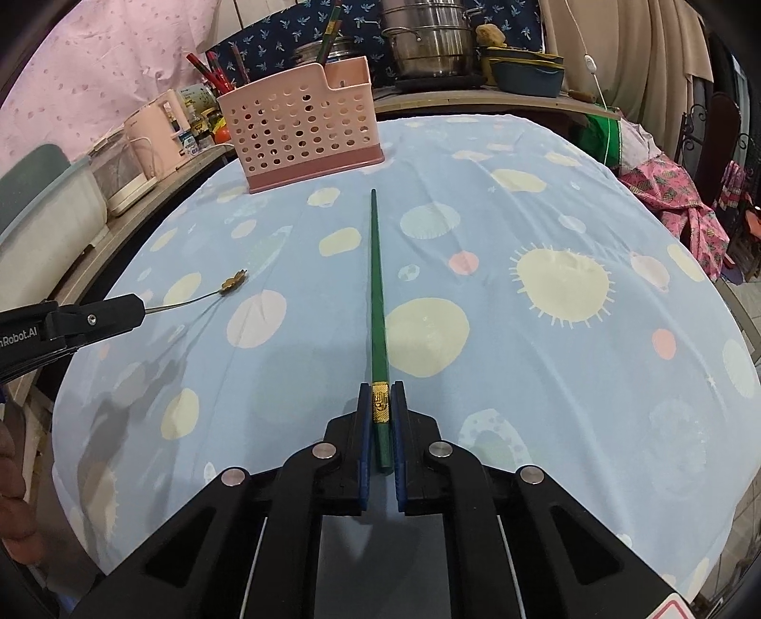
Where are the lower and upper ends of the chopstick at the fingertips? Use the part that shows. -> 384,474 and 373,189
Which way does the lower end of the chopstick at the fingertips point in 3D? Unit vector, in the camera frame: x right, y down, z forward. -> [0.04, 0.69, -0.72]
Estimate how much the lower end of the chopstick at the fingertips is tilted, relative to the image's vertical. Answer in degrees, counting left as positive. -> -2
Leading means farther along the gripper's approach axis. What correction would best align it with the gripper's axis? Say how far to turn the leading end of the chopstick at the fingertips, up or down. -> turn it 31 degrees down
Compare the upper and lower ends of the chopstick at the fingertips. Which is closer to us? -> lower
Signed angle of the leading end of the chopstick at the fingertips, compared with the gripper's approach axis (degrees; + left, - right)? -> 3
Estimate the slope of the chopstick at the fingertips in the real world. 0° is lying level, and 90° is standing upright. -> 4 degrees
